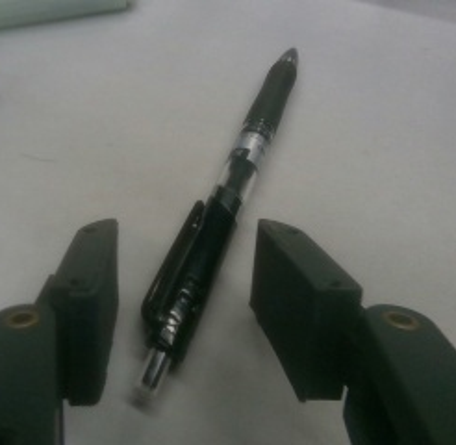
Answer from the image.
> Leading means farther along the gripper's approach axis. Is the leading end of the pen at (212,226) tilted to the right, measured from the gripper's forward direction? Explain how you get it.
Ends: upper (294,49); lower (134,394)
Axis, lower to upper (right, down, forward): x=0.34, y=-0.77, z=0.54
Fingers: x=-0.19, y=-0.31, z=0.93
Result: Yep.
